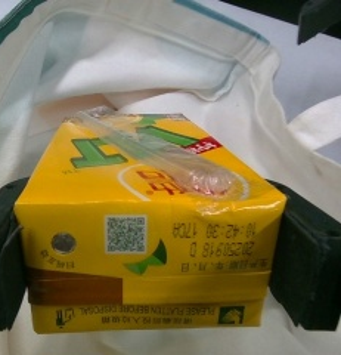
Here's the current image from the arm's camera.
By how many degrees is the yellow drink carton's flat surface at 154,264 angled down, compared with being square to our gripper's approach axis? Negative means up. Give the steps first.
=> Normal (right, down, forward): [0.15, 0.36, -0.92]
Fingers: [-0.17, -0.30, 0.94]
Result: 4
